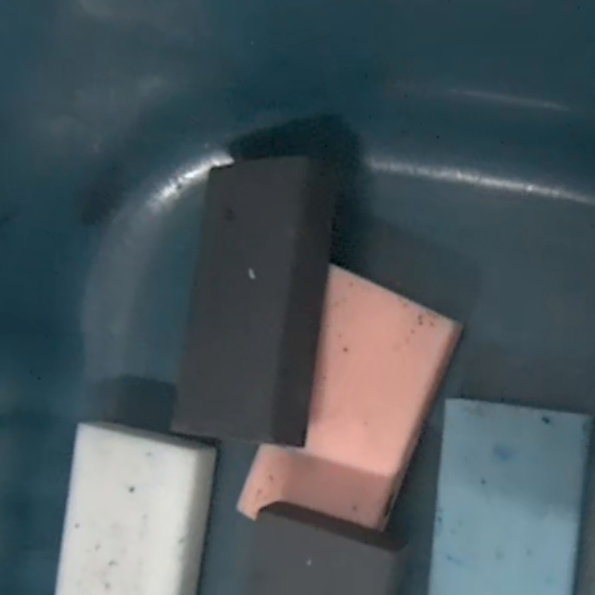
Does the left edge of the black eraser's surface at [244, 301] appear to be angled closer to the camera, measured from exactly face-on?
nope
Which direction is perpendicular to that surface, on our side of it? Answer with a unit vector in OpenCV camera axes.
(-0.60, -0.14, -0.79)
